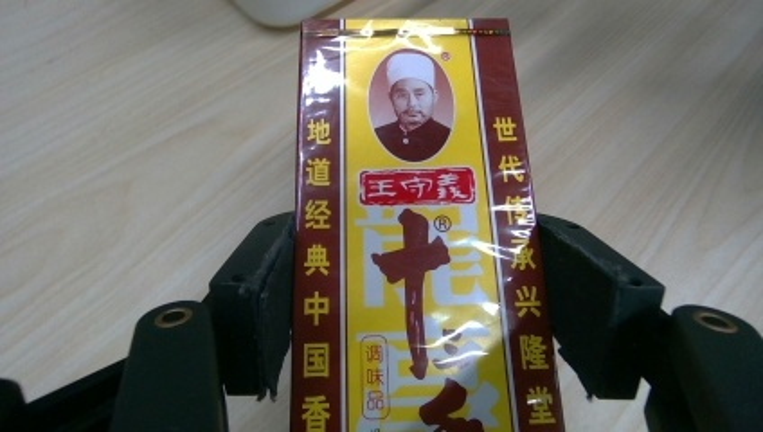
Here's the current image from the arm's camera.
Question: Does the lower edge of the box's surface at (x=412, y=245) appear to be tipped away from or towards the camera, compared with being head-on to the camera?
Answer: towards the camera

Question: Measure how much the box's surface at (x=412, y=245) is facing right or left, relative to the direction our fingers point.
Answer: right by 3 degrees

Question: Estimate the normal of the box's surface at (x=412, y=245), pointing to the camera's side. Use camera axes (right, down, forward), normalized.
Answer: [0.04, -0.27, -0.96]

